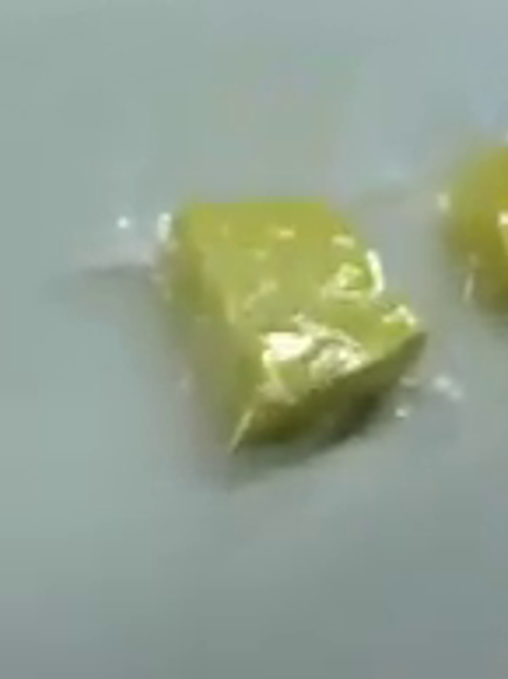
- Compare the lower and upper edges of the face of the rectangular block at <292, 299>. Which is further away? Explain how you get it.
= Normal (right, down, forward): x=0.30, y=-0.49, z=-0.82
Result: upper
